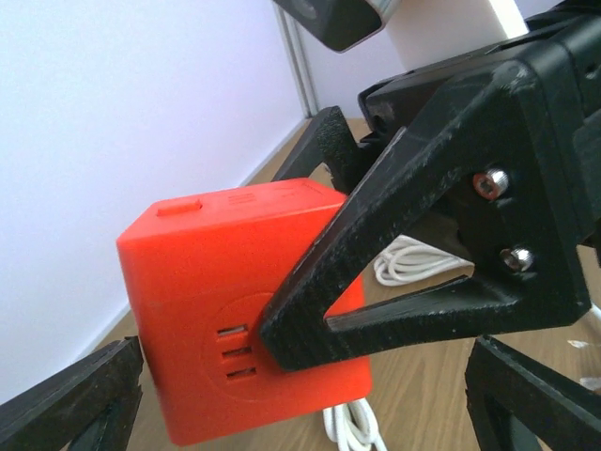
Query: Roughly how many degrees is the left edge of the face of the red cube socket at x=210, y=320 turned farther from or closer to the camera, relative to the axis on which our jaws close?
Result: Closer by 12°.
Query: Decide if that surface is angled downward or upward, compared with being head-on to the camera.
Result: Down.
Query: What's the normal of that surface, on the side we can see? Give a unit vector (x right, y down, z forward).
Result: x=0.22, y=0.24, z=-0.95
